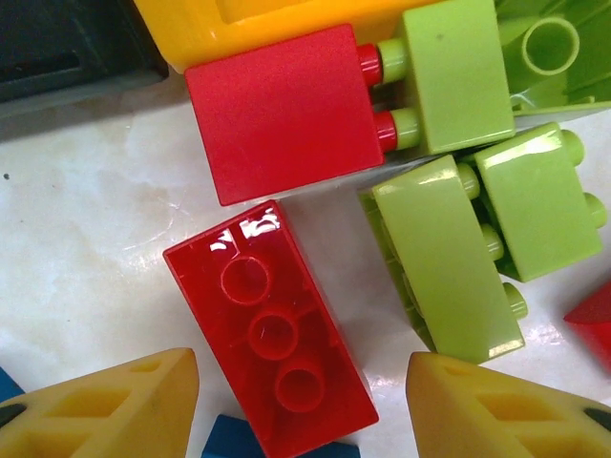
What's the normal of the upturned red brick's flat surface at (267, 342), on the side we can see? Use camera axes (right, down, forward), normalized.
[0.02, 0.08, -1.00]
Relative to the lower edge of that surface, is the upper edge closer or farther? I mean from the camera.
Closer
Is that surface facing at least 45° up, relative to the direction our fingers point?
Nope
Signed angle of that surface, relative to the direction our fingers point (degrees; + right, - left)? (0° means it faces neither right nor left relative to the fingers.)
1
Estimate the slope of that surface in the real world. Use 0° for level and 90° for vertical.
3°
